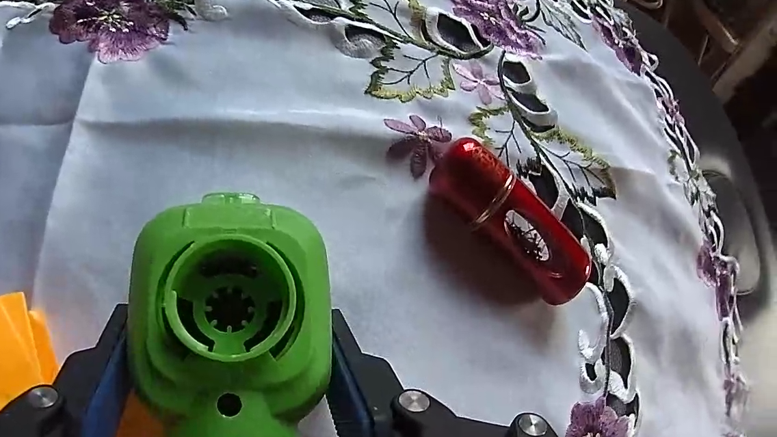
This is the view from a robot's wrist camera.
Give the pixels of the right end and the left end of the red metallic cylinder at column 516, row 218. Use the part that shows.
column 582, row 288 and column 445, row 152
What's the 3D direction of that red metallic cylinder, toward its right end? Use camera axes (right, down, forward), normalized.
x=0.76, y=0.65, z=0.03
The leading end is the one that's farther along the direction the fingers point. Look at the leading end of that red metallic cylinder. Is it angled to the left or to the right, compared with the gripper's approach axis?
Left.
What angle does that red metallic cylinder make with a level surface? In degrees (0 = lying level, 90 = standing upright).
0 degrees.
